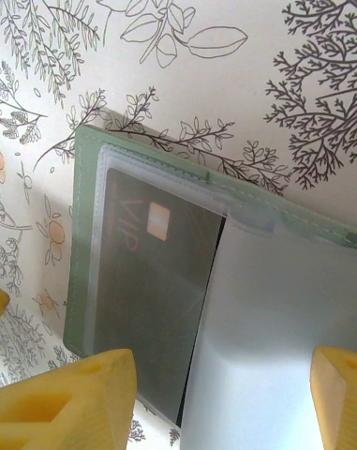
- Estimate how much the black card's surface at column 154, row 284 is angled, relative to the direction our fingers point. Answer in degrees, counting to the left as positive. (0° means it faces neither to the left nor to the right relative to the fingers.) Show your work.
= Normal (right, down, forward): x=-0.66, y=0.20, z=-0.73
Fingers: x=0.09, y=-0.42, z=0.90
Result: 36
